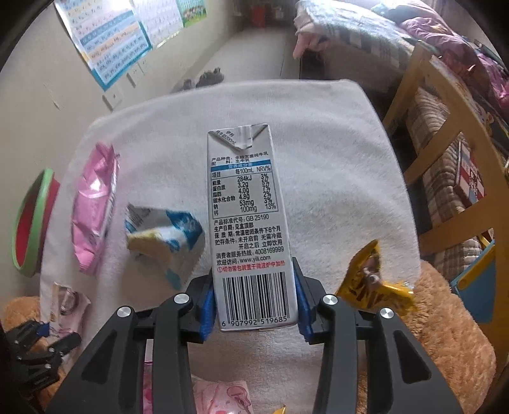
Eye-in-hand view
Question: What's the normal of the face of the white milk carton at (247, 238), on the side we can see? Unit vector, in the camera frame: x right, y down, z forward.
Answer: [-0.03, -0.30, -0.95]

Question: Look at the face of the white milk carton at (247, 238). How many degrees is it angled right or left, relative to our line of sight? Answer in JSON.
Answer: {"direction": "left", "degrees": 4}

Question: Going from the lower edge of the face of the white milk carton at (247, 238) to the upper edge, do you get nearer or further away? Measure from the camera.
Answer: Further away.

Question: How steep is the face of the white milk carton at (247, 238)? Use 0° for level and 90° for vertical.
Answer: 7°.

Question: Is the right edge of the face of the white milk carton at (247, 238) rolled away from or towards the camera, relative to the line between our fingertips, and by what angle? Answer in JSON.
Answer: {"direction": "towards", "degrees": 2}

